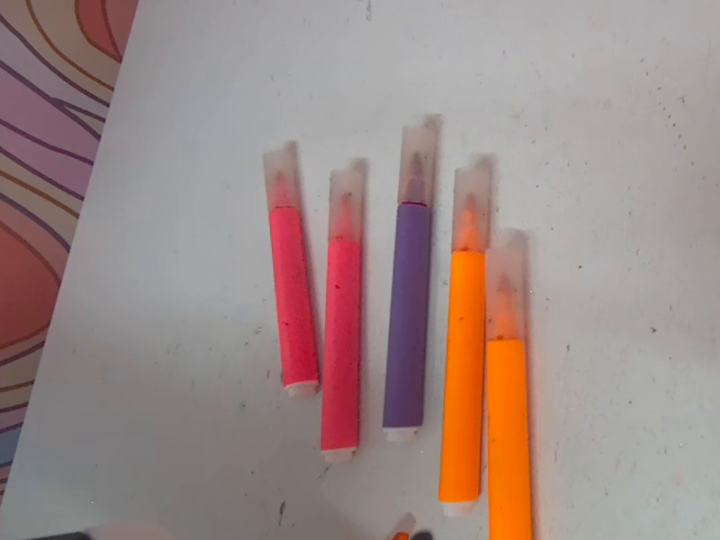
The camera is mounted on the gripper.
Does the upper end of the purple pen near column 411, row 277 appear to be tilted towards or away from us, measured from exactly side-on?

away

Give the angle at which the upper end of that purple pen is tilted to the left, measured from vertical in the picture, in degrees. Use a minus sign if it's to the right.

-4

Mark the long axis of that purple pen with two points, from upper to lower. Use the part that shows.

column 420, row 120 and column 401, row 440

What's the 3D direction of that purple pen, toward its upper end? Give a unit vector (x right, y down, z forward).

[0.07, -0.98, 0.18]

